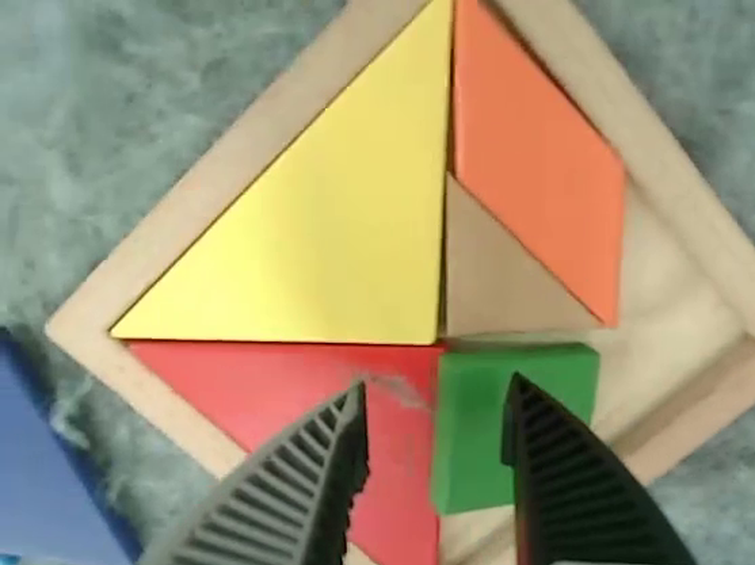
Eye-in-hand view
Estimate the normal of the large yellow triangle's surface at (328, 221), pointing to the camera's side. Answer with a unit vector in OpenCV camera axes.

[-0.11, 0.31, -0.94]

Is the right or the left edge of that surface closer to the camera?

right

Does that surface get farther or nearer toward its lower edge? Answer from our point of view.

farther

